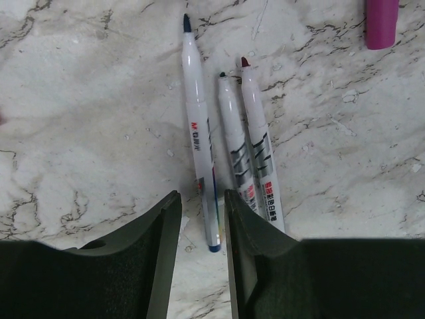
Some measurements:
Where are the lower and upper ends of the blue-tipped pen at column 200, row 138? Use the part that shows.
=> column 216, row 252 and column 184, row 14
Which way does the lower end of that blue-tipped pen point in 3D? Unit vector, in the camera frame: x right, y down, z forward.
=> [0.11, 0.91, 0.41]
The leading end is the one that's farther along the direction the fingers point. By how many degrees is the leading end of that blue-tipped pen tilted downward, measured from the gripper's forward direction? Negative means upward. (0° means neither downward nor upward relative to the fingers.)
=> -65
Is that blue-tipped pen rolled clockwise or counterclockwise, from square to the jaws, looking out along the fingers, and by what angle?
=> 6 deg CCW
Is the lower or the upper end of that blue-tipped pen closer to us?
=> upper
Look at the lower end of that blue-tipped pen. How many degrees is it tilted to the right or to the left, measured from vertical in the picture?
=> 8 deg right
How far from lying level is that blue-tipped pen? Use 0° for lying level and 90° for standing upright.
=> 5 deg
